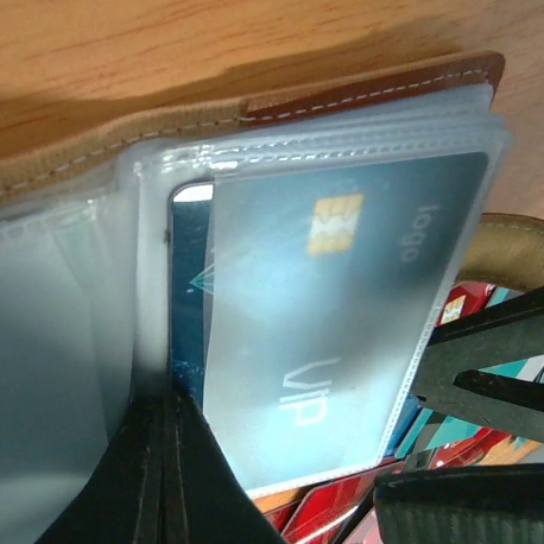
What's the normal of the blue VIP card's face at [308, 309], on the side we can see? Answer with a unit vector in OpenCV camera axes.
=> (0.41, 0.56, -0.72)
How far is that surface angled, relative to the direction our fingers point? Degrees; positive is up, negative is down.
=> -7
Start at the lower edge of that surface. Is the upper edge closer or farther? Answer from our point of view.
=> closer
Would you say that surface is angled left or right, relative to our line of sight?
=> right
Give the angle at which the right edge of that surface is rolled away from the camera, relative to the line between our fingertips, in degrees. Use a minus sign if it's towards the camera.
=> 14
